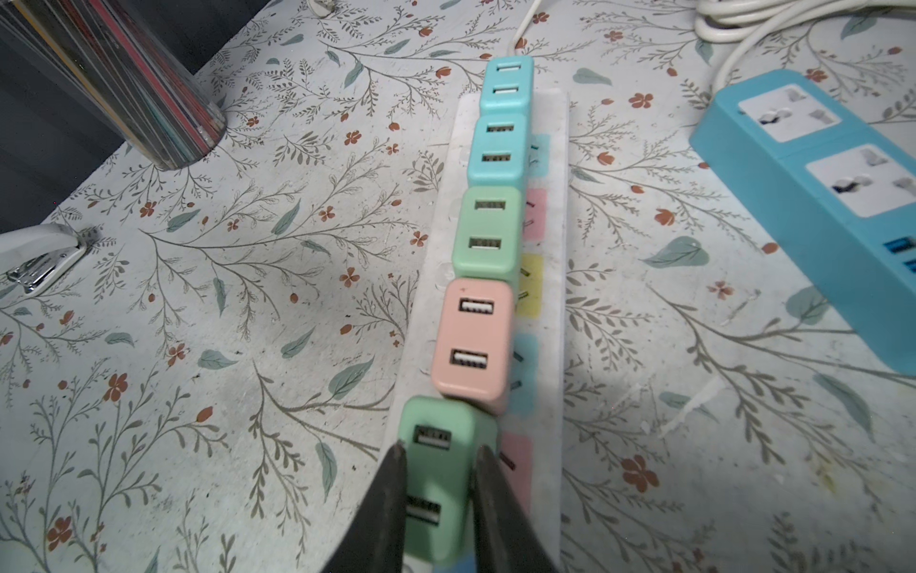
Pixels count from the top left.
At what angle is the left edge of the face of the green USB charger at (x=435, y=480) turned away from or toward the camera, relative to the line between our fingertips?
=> away by 12°
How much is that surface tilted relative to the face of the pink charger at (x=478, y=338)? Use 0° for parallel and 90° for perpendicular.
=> 0°
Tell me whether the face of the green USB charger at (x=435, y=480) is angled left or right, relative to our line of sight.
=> left
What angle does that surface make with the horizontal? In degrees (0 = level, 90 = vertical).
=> 0°
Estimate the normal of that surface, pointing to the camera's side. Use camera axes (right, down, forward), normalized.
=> [-0.16, -0.43, -0.89]
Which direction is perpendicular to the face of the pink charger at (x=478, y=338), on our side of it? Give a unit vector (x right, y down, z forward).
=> [-0.16, -0.43, -0.89]
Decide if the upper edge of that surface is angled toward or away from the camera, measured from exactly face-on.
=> away
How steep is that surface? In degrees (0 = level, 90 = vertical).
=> 0°
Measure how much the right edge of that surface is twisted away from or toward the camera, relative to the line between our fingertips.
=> toward by 12°
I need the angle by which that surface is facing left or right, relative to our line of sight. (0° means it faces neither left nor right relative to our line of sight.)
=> left by 6°
